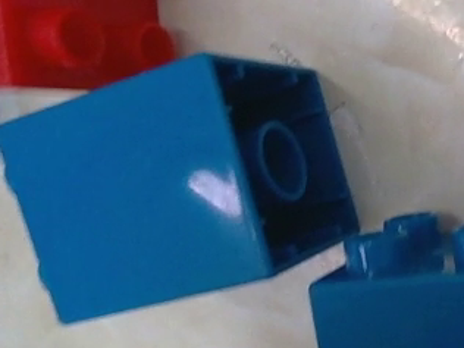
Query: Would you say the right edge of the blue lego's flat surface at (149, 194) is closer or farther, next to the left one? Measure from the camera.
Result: Closer
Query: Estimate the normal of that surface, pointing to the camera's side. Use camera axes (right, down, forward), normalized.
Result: (-0.58, 0.09, -0.81)
